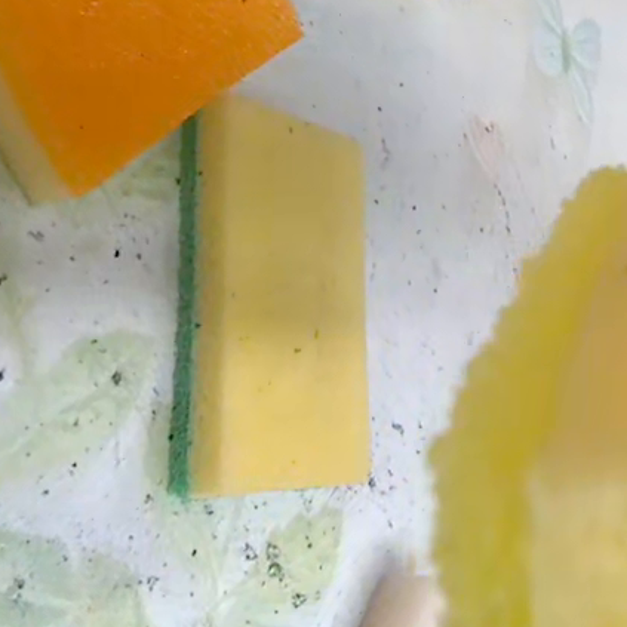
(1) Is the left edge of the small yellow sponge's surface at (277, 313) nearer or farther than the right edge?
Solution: nearer
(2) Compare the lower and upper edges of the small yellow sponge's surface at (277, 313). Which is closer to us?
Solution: lower
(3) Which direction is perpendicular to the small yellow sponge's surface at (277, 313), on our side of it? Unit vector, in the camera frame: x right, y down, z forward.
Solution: [0.76, -0.11, -0.64]
